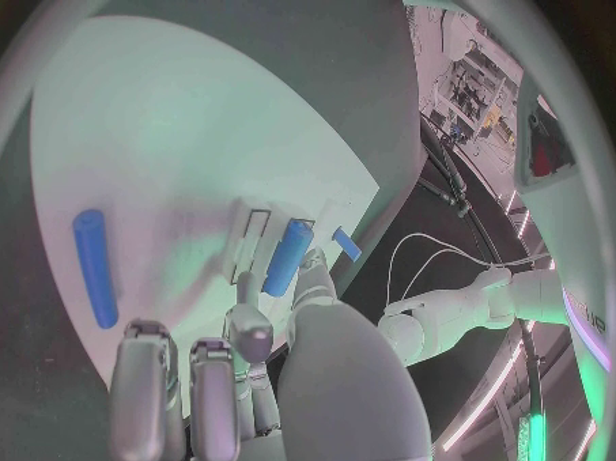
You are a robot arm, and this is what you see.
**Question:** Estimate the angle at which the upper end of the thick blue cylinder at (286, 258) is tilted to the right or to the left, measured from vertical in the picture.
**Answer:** 24 deg to the right

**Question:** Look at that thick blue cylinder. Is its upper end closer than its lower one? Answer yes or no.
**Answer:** yes

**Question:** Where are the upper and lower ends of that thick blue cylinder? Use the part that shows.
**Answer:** (303, 221) and (270, 295)

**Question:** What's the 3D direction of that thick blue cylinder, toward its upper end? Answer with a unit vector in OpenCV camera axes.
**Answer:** x=0.49, y=-0.83, z=-0.24

